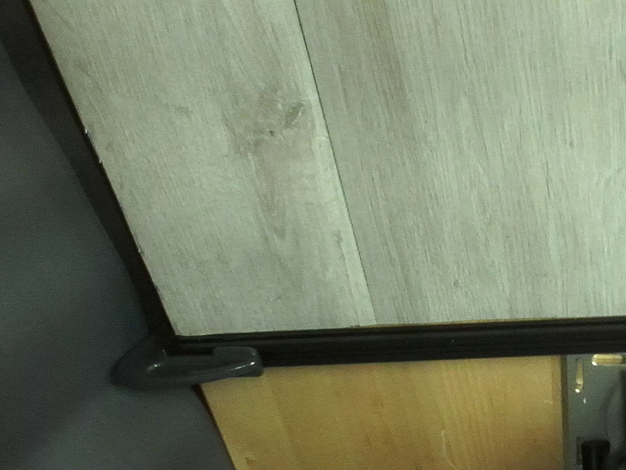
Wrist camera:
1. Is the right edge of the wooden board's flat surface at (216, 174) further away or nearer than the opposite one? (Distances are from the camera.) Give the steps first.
Normal (right, down, forward): x=-0.36, y=0.37, z=-0.86
Result: nearer
